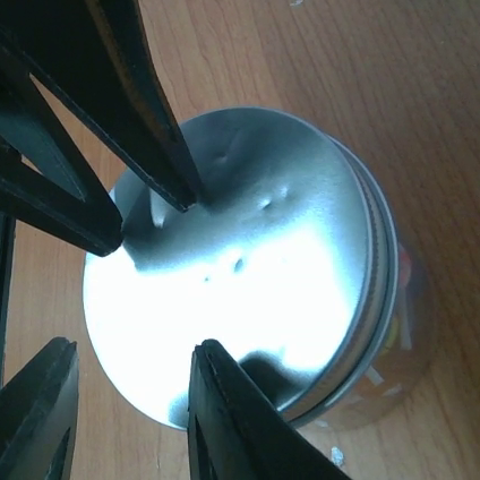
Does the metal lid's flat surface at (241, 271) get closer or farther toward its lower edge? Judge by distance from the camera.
Closer.
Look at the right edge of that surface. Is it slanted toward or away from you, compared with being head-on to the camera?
Toward.
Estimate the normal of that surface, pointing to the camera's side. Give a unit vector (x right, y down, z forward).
[-0.47, -0.26, -0.84]
